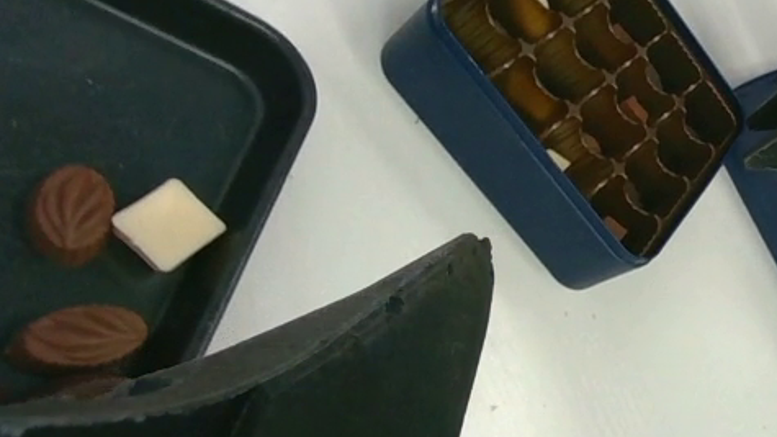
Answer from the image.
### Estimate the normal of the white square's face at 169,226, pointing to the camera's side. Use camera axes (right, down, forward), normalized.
(0.40, -0.29, -0.87)

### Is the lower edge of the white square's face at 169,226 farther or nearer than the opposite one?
nearer

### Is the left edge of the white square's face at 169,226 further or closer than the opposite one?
closer

